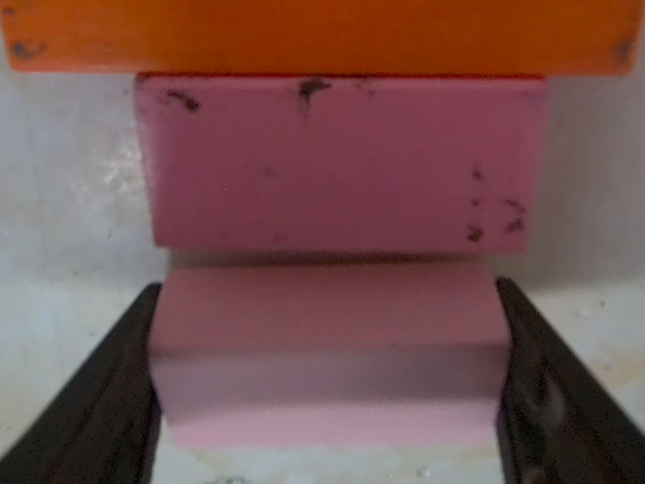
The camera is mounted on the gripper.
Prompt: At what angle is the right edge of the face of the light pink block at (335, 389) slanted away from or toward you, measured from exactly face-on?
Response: away from me by 5 degrees

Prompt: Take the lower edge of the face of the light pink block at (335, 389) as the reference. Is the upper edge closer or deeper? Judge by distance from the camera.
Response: closer

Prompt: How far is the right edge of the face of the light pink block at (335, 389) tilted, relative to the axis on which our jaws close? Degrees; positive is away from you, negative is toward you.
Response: 2

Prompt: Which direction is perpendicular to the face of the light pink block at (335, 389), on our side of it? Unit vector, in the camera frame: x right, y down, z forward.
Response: [0.04, 0.66, -0.75]

